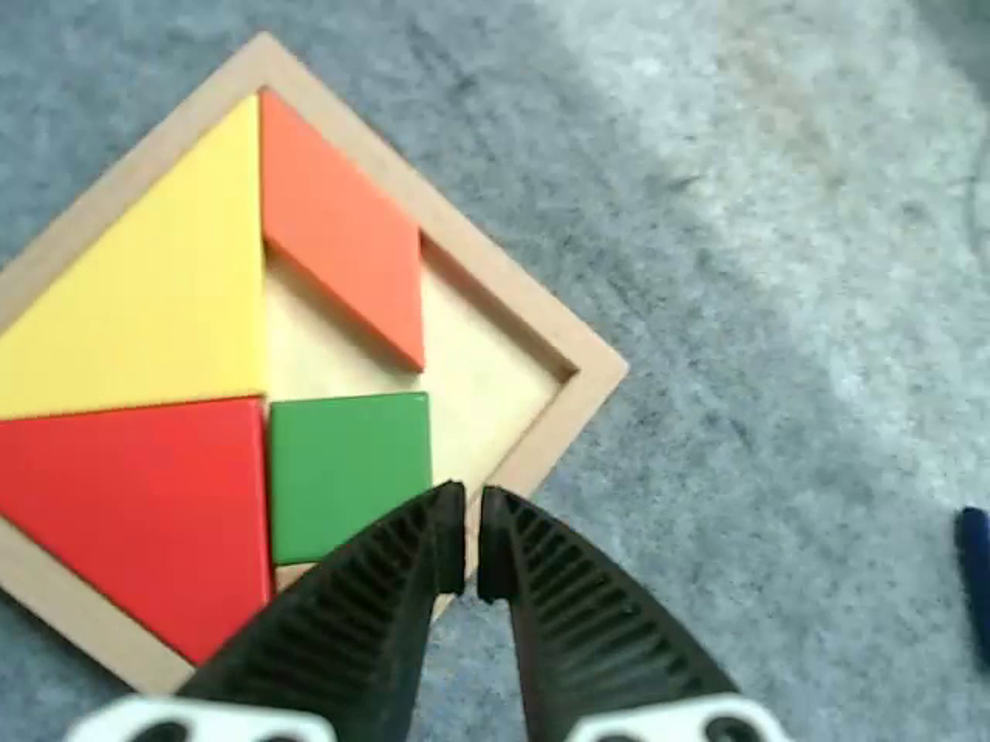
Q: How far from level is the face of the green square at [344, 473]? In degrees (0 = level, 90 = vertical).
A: 1 deg.
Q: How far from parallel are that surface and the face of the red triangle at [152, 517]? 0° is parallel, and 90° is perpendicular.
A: 1 deg.
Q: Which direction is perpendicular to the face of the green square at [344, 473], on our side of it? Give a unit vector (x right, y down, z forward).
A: [0.17, -0.09, -0.98]
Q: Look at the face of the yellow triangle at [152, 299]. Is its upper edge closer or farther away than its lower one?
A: Farther away.
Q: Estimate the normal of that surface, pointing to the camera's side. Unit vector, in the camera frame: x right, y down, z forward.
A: [0.17, -0.10, -0.98]
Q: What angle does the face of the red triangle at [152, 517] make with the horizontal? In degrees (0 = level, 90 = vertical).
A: 2 deg.
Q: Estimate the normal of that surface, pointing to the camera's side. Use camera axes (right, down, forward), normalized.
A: [0.19, -0.09, -0.98]
